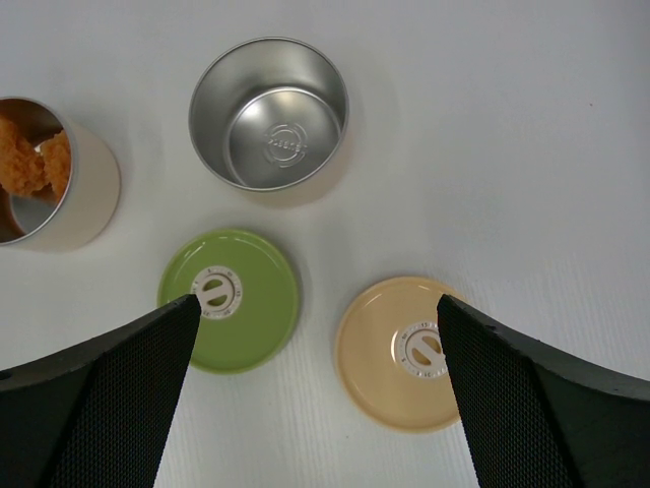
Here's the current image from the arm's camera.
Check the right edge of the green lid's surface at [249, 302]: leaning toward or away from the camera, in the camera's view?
Toward the camera.

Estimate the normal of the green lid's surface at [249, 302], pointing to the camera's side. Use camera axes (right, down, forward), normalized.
(-0.08, -0.12, -0.99)

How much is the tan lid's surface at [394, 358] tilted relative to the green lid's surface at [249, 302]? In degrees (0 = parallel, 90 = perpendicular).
1 deg.

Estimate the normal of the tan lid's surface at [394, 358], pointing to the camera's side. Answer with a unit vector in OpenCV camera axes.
(-0.10, -0.12, -0.99)

